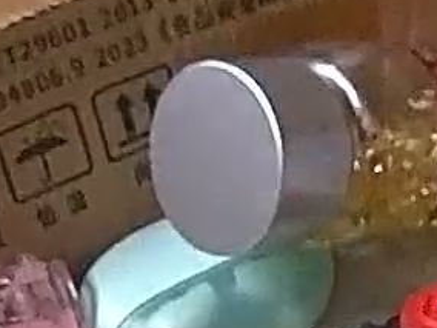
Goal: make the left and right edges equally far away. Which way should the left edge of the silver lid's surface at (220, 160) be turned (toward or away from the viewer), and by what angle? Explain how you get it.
Normal (right, down, forward): (-0.72, 0.13, -0.68)
Result: turn it toward the viewer by 47 degrees
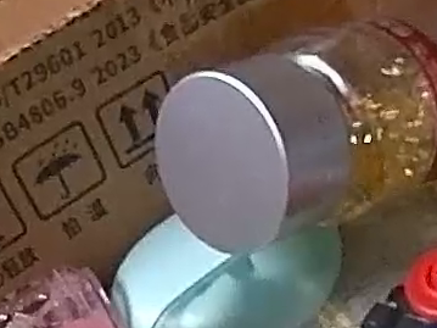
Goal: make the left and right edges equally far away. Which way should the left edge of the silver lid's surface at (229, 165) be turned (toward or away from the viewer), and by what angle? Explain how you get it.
Normal (right, down, forward): (-0.67, 0.27, -0.69)
Result: turn it toward the viewer by 44 degrees
